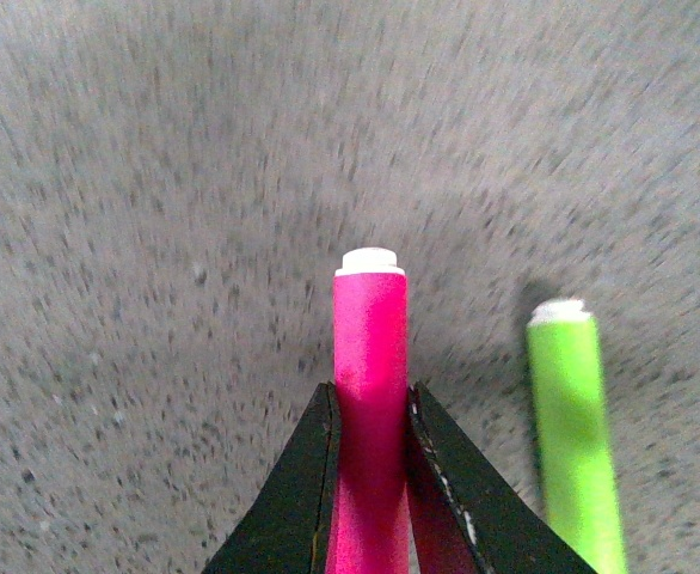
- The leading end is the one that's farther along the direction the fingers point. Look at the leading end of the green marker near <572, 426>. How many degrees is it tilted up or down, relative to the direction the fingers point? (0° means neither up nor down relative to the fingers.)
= up by 46 deg
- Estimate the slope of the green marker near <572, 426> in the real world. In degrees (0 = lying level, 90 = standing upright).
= 1 deg
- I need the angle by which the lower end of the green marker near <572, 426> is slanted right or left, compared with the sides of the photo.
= right by 8 deg
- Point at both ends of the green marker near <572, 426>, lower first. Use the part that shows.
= <592, 572> and <555, 300>
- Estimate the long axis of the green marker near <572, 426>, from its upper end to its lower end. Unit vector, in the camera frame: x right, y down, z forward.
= (0.03, 0.97, -0.25)
